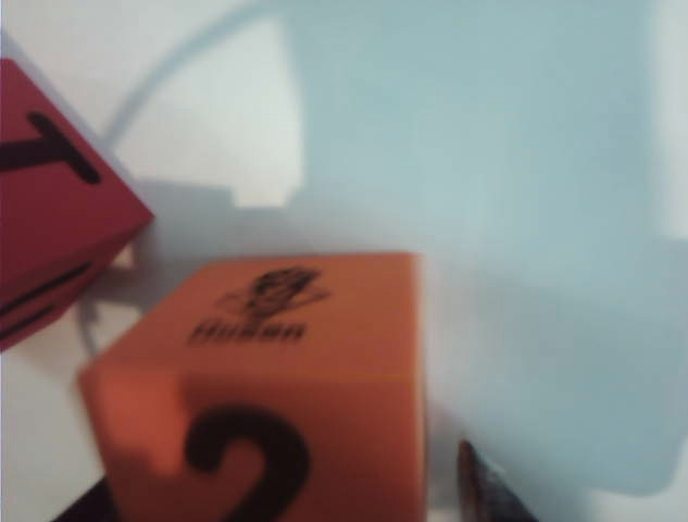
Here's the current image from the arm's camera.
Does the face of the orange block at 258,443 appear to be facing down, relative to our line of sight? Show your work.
Normal (right, down, forward): x=-0.15, y=0.27, z=-0.95
Result: yep
